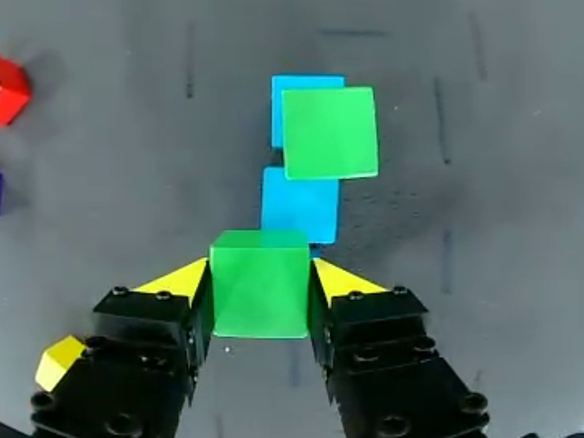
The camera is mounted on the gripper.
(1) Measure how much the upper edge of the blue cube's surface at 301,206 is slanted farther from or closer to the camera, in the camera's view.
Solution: closer to the camera by 6 deg
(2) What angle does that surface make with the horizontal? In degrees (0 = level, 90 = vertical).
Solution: 1 deg
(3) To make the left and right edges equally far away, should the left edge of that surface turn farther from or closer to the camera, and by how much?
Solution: turn it farther from the camera by 2 deg
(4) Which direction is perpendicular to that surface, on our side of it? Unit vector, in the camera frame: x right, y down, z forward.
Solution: (0.00, 0.14, -0.99)
